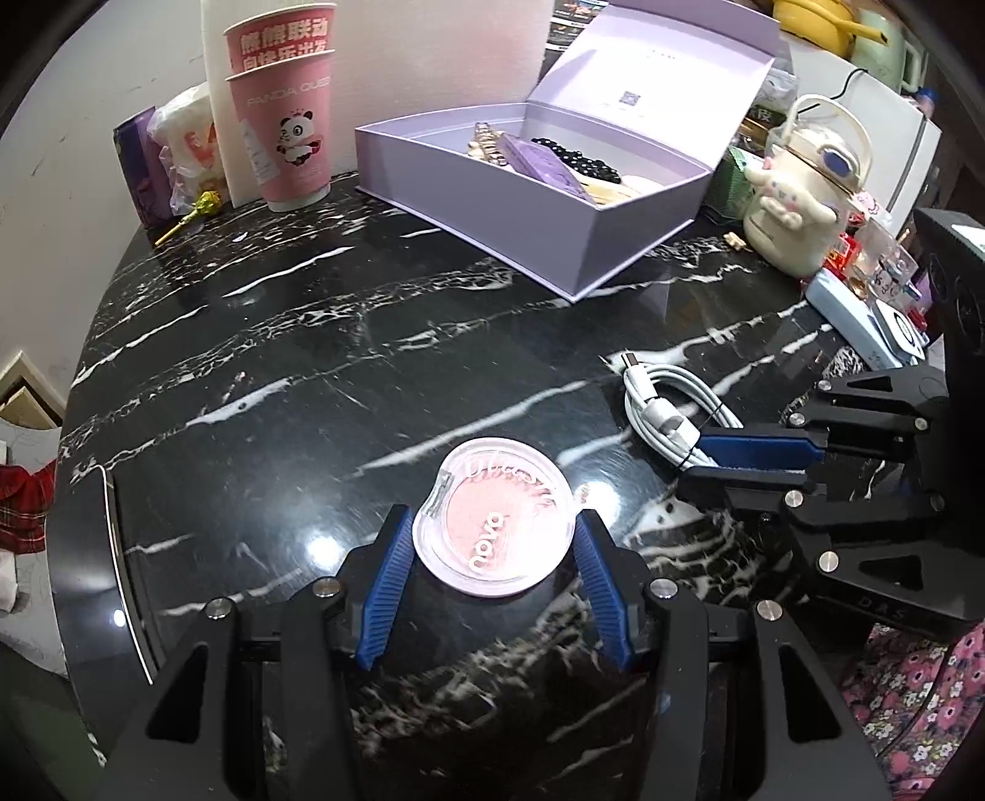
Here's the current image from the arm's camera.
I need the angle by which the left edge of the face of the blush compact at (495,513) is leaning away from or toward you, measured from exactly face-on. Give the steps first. Normal (right, down, forward): (0.09, -0.50, -0.86)
Result: 6 degrees toward
